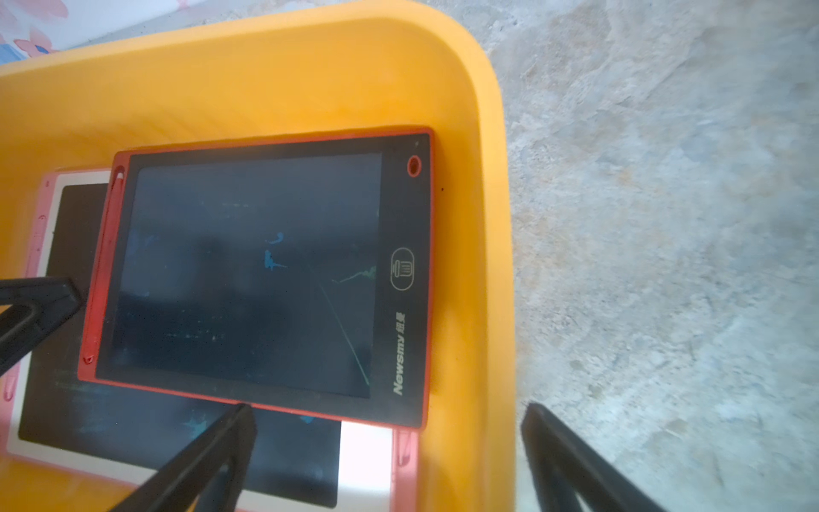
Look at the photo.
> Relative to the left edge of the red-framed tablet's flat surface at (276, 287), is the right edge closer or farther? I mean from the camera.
closer
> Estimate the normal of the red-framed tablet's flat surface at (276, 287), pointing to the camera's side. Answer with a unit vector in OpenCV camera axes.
x=-0.16, y=-0.12, z=-0.98
